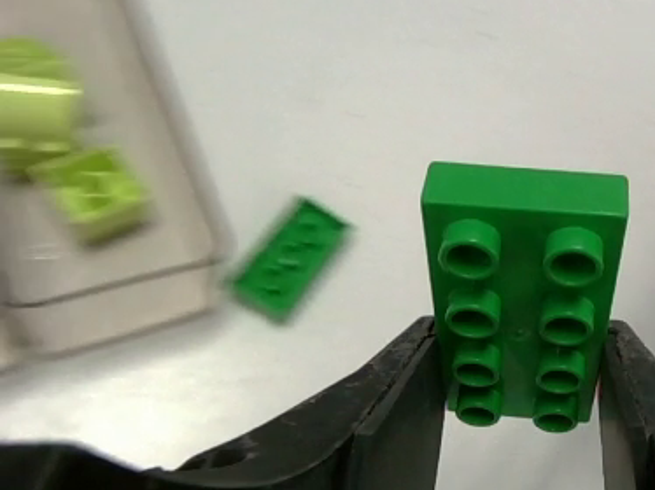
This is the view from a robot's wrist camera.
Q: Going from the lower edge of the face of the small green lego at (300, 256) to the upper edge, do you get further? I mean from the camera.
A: yes
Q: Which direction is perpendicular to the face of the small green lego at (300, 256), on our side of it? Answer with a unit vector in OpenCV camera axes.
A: [0.20, -0.40, -0.90]
